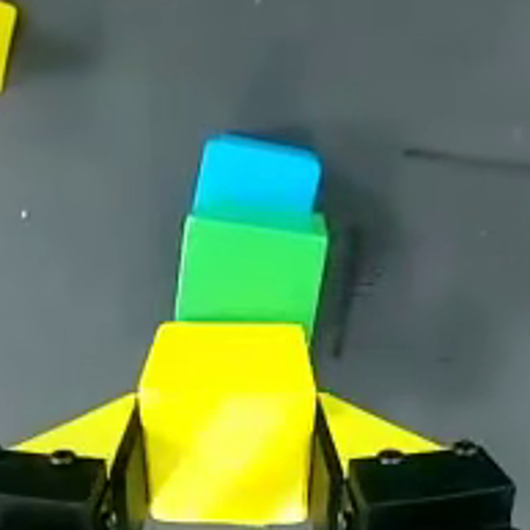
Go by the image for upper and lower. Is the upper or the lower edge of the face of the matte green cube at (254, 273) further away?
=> Lower
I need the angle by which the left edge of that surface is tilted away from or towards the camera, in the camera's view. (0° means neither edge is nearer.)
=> 6 degrees away
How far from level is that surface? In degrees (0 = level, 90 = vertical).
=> 0 degrees
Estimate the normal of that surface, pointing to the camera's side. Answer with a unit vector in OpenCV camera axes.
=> x=-0.08, y=0.26, z=-0.96
